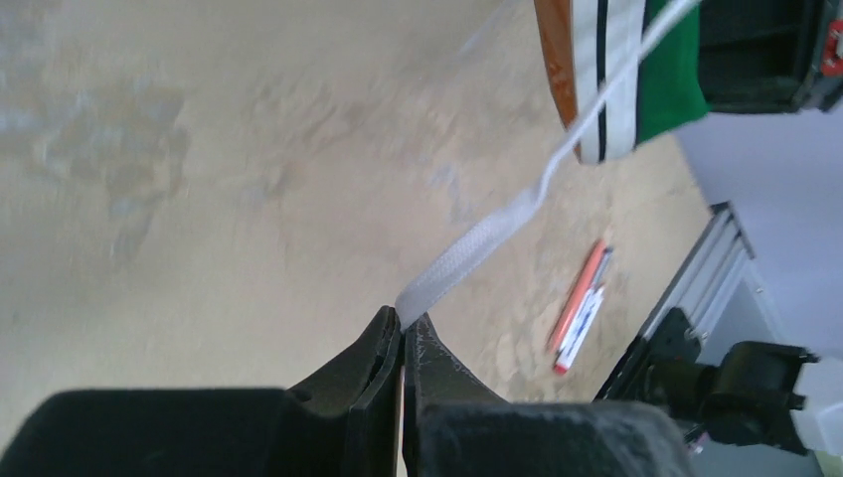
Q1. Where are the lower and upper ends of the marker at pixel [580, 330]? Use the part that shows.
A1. [558, 374] and [603, 286]

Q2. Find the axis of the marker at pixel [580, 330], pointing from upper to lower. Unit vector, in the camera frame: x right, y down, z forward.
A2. [-0.57, 0.72, -0.39]

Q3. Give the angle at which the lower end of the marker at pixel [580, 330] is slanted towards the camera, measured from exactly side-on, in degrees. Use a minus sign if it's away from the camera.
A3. 25

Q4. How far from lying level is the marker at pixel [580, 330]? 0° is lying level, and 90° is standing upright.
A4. 0°

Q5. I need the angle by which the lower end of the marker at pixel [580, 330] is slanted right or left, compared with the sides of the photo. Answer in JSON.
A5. {"direction": "left", "degrees": 27}

